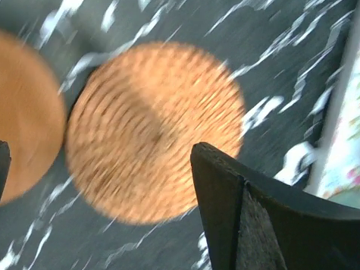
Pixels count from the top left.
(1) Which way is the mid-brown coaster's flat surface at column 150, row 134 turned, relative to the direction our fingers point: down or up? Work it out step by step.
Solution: Normal (right, down, forward): [0.43, 0.31, -0.85]
Fingers: [-0.13, -0.81, 0.57]
Result: up
